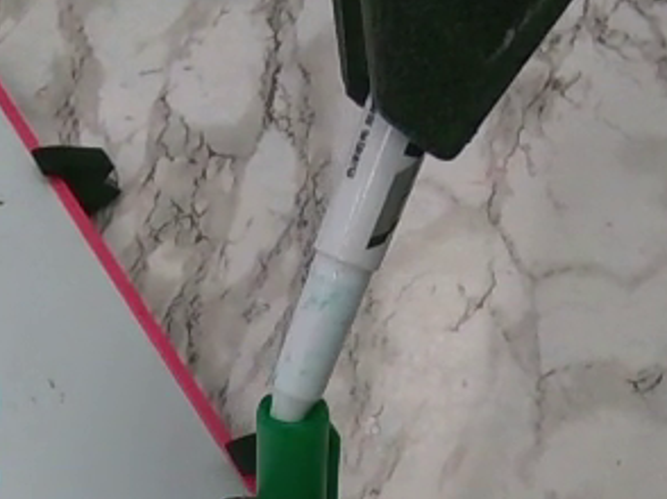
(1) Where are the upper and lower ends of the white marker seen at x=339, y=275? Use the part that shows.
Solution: x=399, y=121 and x=282, y=421
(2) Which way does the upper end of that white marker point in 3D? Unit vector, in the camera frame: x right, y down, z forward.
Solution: x=0.36, y=-0.92, z=-0.14
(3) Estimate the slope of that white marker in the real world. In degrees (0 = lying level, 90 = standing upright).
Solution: 33°
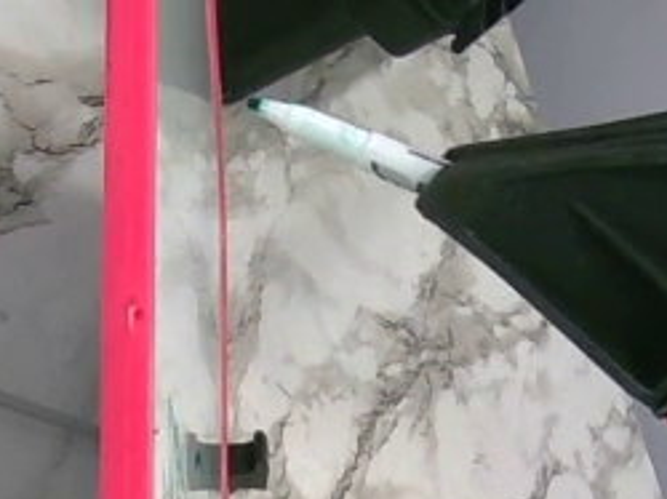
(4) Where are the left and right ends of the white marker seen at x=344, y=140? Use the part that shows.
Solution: x=248, y=101 and x=438, y=178
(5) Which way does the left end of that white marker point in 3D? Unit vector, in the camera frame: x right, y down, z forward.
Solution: x=-0.91, y=-0.38, z=0.14
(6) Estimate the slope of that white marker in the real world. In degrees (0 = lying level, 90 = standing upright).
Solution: 44°
